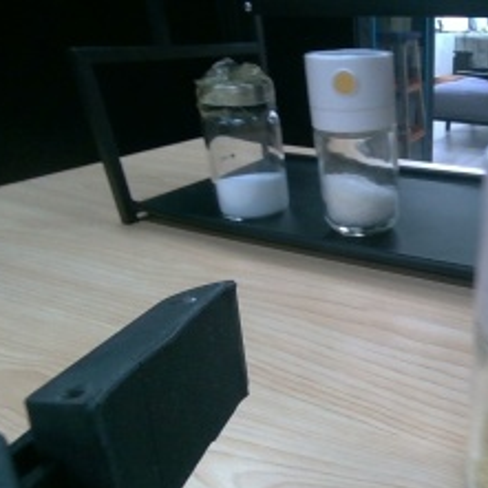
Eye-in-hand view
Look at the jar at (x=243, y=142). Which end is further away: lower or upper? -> lower
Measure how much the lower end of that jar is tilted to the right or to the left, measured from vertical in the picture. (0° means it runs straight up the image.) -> right by 9 degrees
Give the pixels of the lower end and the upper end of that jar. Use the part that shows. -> (x=255, y=218) and (x=230, y=60)
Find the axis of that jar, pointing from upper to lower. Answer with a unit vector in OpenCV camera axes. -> [0.14, 0.92, 0.37]
